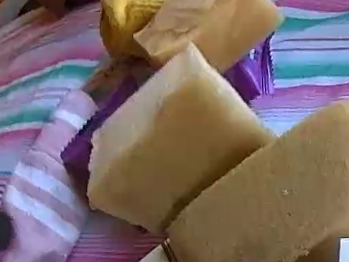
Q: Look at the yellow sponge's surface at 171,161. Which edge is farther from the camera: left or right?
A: the right edge
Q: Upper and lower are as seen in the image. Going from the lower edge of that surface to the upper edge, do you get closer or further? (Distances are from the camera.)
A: closer
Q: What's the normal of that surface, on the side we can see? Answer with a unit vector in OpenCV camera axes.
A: (0.34, 0.53, -0.78)
